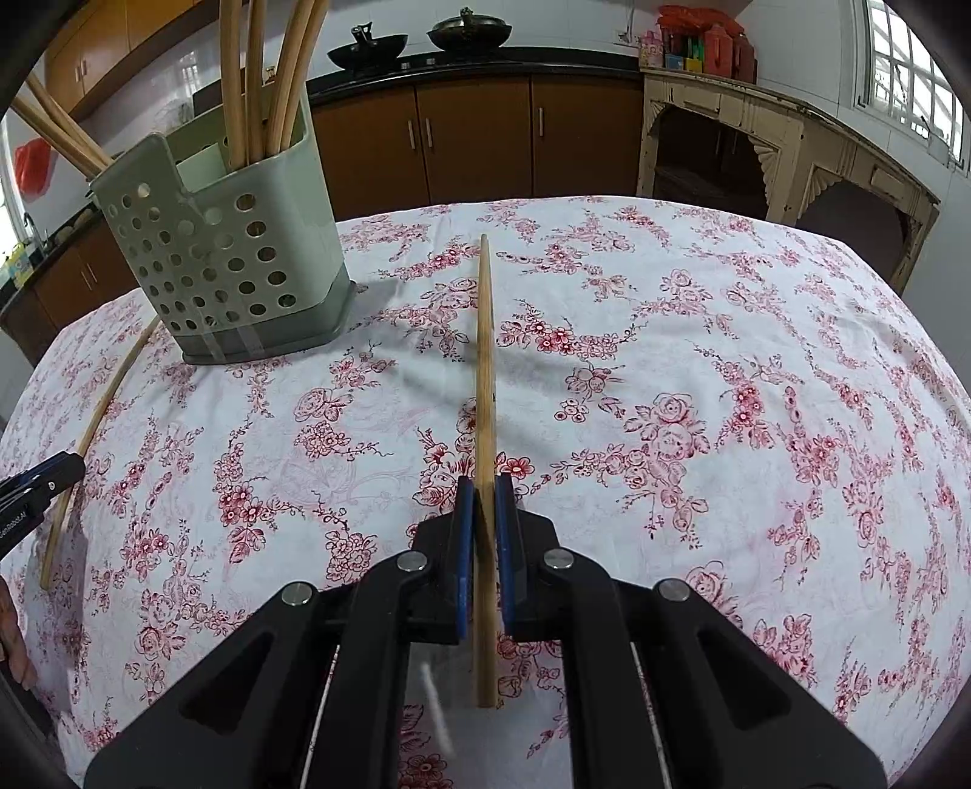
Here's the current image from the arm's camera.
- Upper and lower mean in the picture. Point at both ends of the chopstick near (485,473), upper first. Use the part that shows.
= (485,233) and (485,708)
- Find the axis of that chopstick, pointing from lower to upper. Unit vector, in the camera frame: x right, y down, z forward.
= (0.00, -0.77, 0.64)
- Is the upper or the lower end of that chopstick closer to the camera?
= the lower end
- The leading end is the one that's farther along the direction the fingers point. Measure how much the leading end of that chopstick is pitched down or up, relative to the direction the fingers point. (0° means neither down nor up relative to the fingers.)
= up by 35°
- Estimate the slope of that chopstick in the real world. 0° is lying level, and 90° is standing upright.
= 0°
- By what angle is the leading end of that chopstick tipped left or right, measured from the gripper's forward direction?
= 0°
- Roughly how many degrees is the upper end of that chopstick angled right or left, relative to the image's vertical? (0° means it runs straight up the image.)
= 0°
